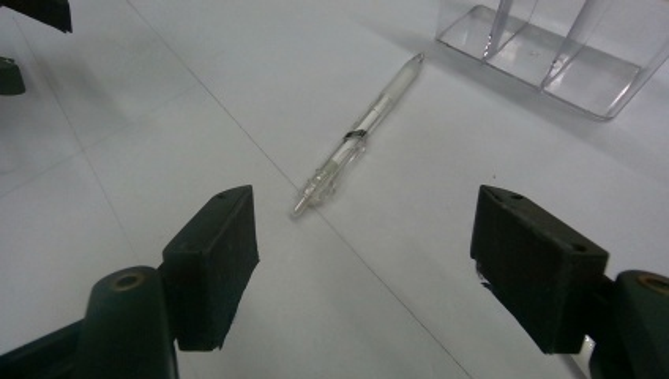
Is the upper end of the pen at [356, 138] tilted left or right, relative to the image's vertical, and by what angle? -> Right by 38 degrees.
